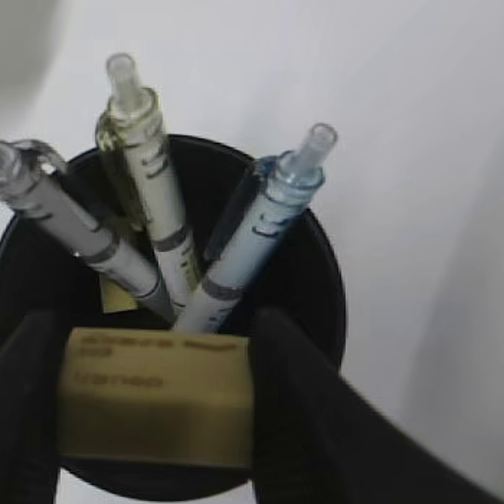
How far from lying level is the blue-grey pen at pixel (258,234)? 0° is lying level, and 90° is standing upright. 57 degrees.
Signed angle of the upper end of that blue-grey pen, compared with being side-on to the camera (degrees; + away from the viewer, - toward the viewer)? -50
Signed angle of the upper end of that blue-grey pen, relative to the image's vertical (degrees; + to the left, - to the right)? -34
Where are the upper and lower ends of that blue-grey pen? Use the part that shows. (332,127) and (187,338)
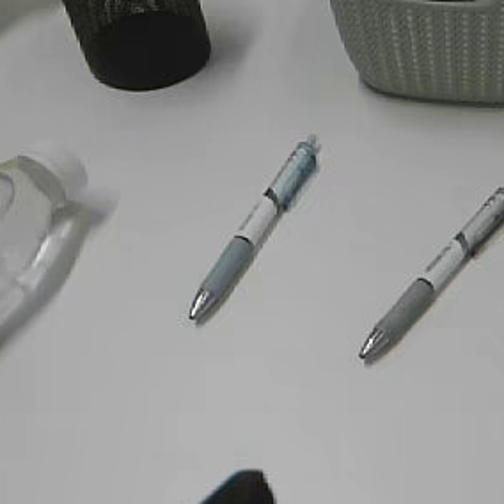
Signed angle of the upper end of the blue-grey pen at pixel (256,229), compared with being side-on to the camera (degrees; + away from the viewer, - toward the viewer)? 36
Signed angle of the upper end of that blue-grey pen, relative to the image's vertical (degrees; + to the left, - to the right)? -34
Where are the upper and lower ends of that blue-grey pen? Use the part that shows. (318,138) and (193,320)
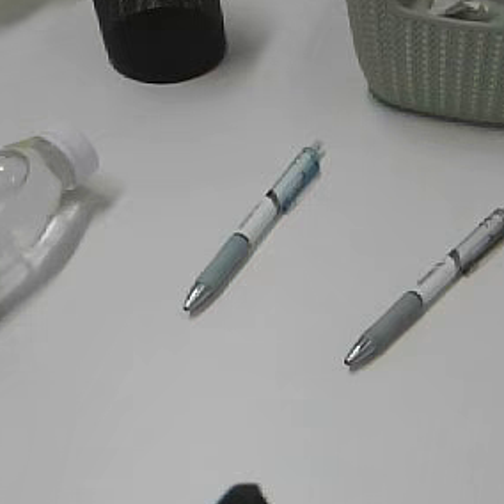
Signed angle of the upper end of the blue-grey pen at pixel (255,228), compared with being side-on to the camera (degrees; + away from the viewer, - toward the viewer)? 37
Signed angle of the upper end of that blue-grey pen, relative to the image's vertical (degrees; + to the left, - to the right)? -39
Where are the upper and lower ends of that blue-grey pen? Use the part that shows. (323,145) and (187,311)
